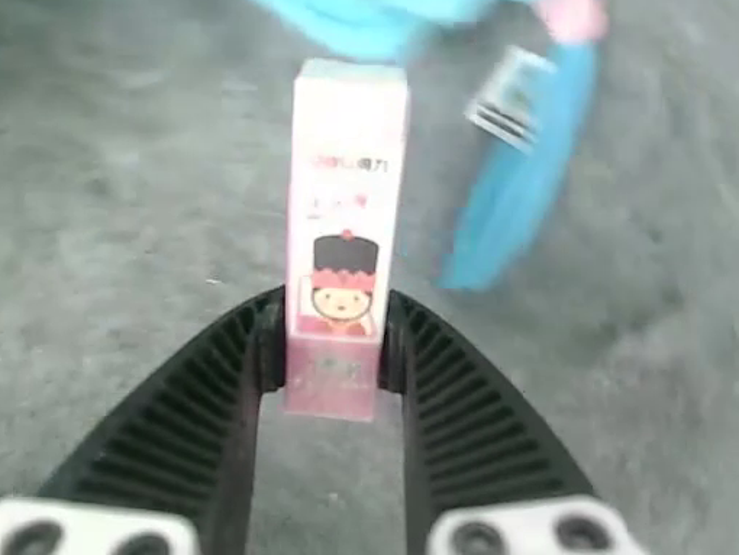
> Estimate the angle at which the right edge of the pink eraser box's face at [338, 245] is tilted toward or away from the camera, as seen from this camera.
Toward by 3°.
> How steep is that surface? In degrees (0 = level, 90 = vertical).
19°.
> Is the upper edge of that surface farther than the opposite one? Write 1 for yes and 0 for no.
0
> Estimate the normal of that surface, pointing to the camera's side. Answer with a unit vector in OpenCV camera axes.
(0.00, 0.46, -0.89)
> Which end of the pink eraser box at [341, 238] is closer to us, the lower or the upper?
Upper.
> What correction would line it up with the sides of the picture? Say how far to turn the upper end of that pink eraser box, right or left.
Turn it left by 6°.
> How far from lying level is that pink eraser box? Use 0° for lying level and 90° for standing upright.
18°.
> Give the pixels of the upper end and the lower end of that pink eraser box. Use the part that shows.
[359, 63] and [323, 418]
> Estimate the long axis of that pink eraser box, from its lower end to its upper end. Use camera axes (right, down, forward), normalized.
(0.11, -0.88, -0.46)
